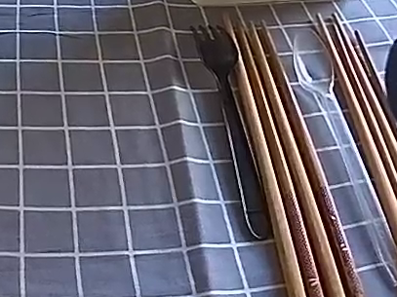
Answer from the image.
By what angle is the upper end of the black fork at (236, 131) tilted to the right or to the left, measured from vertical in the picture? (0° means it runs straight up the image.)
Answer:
13 degrees to the left.
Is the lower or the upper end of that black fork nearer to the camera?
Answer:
The lower end.
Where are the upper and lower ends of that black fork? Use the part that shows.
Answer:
(211, 22) and (260, 239)
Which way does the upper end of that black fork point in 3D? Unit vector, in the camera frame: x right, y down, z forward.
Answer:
[-0.14, -0.82, 0.55]
